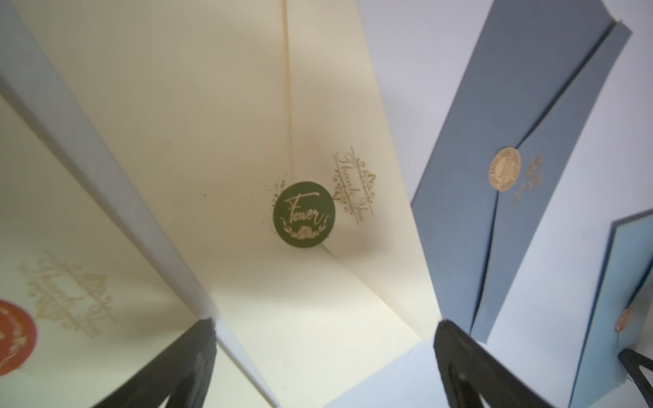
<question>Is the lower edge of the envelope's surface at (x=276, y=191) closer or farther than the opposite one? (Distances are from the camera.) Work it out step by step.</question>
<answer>Normal (right, down, forward): (0.28, 0.25, -0.93)
Result: farther</answer>
